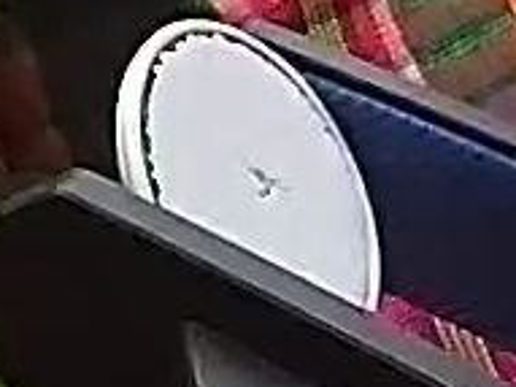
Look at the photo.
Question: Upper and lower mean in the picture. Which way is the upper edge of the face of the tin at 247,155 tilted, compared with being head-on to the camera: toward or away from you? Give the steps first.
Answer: Normal (right, down, forward): [0.70, -0.41, -0.59]
Result: away

